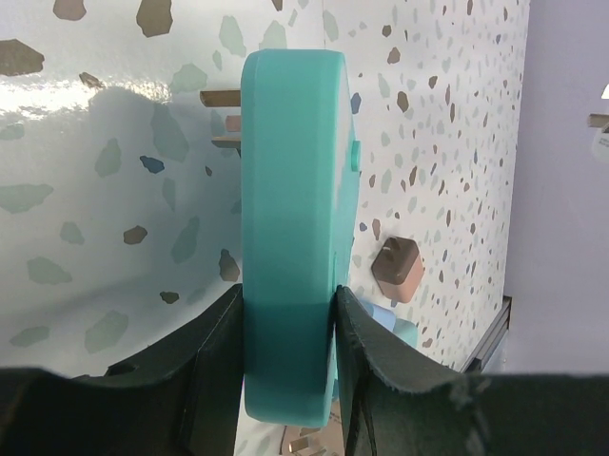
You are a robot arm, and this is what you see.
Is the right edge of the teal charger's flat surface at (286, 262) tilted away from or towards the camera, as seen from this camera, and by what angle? Towards by 3 degrees
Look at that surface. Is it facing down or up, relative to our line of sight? Down
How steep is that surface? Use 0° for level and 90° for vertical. 49 degrees
